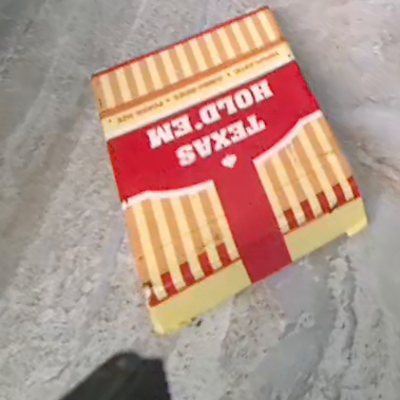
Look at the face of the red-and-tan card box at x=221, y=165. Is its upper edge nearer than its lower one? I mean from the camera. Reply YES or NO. NO
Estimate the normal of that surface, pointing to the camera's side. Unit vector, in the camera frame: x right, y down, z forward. x=-0.25, y=-0.56, z=-0.79
